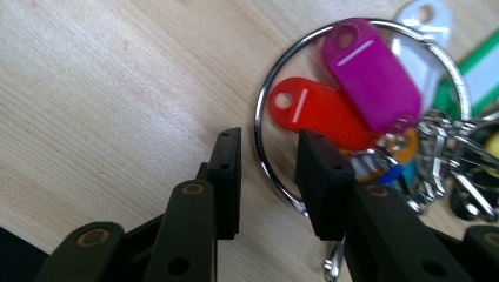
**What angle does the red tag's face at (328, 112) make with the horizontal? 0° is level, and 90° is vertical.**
5 degrees

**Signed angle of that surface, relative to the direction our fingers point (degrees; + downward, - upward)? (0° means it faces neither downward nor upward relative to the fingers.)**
-4

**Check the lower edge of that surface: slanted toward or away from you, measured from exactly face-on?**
away

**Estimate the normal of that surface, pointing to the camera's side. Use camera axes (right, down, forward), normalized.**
[-0.04, 0.24, -0.97]

